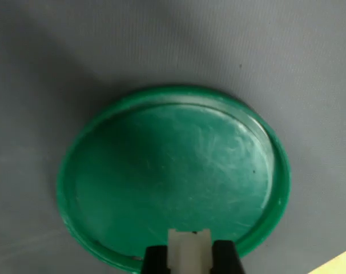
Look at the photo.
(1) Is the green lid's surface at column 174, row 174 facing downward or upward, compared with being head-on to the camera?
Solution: down
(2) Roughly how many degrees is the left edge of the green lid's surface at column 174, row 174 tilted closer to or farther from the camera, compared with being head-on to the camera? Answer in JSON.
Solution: {"direction": "closer", "degrees": 6}
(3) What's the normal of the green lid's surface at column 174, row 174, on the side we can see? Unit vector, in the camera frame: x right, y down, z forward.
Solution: x=0.08, y=0.47, z=-0.88
